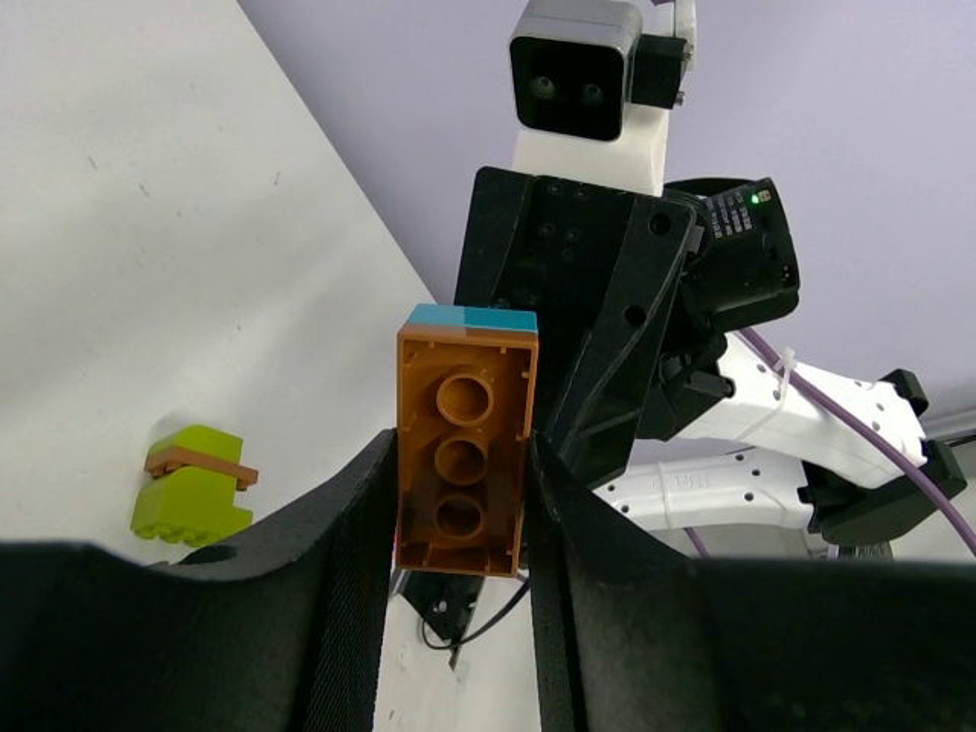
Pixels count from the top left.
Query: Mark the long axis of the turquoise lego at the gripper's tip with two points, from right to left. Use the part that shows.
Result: [538, 322] and [408, 312]
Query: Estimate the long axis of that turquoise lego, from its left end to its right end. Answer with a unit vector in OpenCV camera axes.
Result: [0.99, 0.08, -0.09]
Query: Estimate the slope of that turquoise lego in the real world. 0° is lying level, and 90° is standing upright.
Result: 57°
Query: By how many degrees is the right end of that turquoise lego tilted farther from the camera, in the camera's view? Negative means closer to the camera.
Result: -7
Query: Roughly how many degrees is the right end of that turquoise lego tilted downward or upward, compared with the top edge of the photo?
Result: 4° downward
